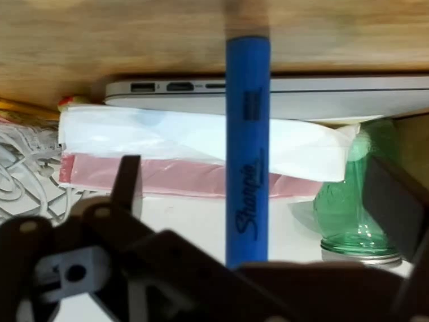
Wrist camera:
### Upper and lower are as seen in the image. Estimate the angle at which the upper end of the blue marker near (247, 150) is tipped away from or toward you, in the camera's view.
6 degrees toward

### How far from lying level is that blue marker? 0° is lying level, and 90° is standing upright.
82 degrees

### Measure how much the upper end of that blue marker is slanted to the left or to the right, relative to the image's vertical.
1 degree right

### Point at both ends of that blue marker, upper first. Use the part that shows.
(249, 36) and (244, 269)

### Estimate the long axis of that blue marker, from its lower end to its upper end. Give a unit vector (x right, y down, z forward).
[0.02, -0.99, -0.12]

